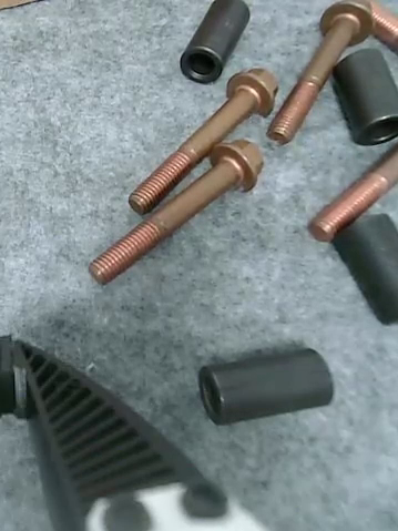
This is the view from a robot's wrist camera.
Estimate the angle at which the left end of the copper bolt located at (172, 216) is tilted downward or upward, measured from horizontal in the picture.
Downward by 38°
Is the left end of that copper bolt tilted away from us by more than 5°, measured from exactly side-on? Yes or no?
No
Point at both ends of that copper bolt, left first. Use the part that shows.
(93, 277) and (259, 149)
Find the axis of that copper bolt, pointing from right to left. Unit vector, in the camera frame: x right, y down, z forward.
x=-0.71, y=0.60, z=-0.38
